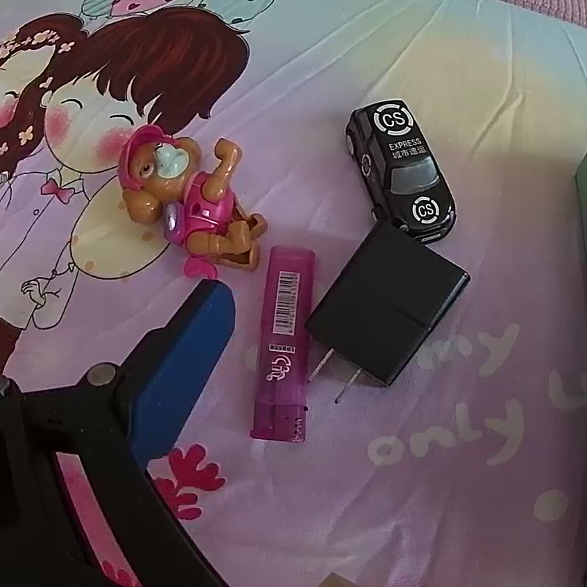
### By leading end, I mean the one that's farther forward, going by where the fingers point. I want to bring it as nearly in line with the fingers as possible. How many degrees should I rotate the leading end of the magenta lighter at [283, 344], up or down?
Turn it down by 38°

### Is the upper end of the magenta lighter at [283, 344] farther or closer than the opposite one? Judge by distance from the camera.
Farther

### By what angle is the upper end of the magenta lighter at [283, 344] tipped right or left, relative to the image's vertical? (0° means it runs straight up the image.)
Right by 3°

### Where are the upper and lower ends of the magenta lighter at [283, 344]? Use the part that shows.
[291, 246] and [280, 442]

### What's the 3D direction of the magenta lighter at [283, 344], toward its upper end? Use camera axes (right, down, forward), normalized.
x=0.08, y=-0.95, z=0.32

